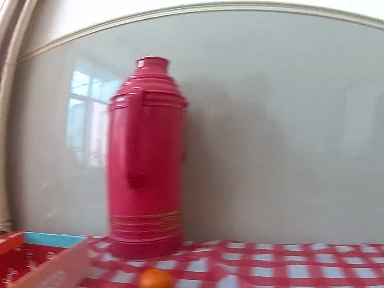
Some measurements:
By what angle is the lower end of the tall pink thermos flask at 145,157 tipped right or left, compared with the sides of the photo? 0°
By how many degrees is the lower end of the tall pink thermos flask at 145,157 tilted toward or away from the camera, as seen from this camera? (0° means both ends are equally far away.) 3° away
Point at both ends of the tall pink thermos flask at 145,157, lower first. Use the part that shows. 151,259 and 152,56
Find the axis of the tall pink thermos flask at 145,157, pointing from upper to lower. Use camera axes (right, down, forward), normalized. (-0.01, 1.00, 0.00)
